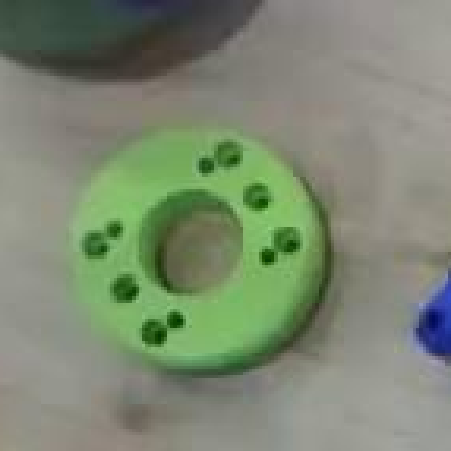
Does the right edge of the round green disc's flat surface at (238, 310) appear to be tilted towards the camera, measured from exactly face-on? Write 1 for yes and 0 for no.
1
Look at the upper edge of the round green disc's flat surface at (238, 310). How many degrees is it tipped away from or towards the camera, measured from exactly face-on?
15 degrees away
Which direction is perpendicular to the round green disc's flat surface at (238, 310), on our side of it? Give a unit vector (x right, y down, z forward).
[-0.28, -0.31, -0.91]
